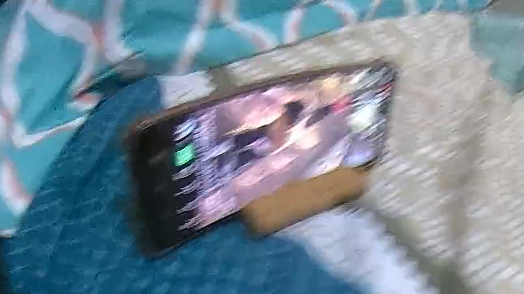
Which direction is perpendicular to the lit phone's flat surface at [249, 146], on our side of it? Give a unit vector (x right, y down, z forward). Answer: [0.51, 0.23, -0.83]
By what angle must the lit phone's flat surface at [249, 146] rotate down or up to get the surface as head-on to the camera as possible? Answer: Turn it up by 15 degrees.
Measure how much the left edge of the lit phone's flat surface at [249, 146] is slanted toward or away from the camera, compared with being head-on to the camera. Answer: Toward by 30 degrees.
